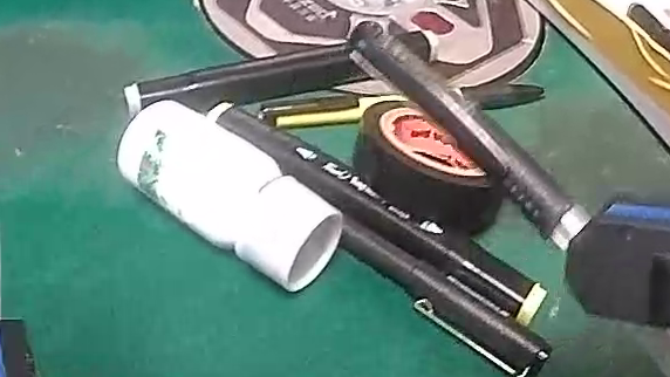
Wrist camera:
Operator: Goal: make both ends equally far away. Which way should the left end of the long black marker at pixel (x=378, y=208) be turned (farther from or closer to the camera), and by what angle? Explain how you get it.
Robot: Ends: left (x=212, y=110); right (x=537, y=313)
Axis, right to left (right, down, forward): x=-0.81, y=-0.47, z=0.35
Result: turn it 18° closer to the camera
